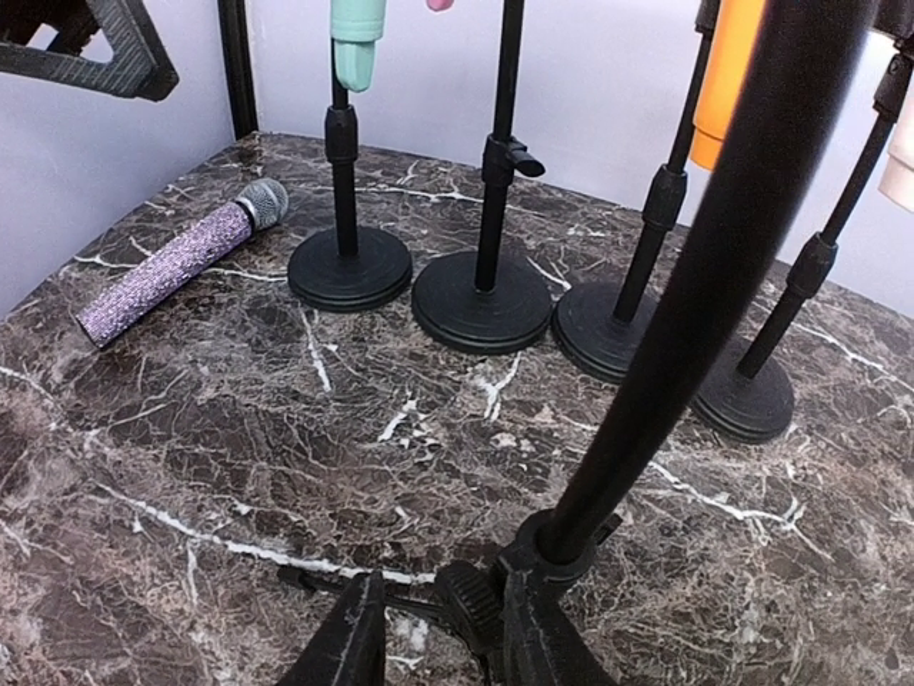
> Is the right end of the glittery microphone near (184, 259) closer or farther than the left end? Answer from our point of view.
farther
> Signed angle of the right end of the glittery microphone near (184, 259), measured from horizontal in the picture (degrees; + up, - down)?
36
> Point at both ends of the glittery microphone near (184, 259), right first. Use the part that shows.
(285, 191) and (87, 335)
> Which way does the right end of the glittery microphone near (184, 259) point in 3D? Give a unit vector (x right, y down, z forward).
(0.51, -0.61, 0.60)
